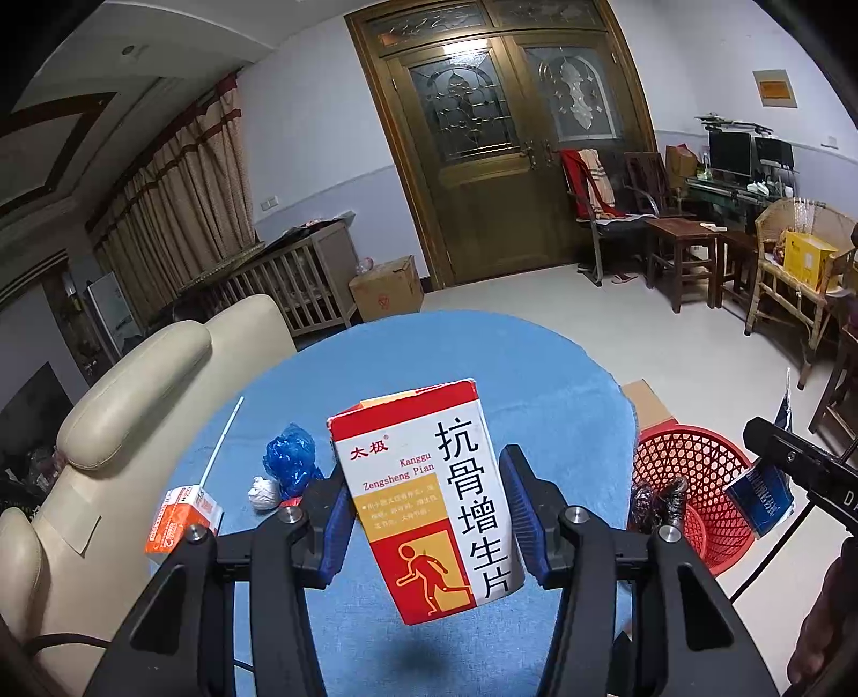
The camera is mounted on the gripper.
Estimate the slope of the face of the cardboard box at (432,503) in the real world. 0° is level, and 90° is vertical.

53 degrees

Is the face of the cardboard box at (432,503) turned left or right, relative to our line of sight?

right

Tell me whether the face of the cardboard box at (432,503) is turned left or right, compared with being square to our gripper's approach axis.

right

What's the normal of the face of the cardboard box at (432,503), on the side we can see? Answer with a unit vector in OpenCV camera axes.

(0.15, -0.24, -0.96)

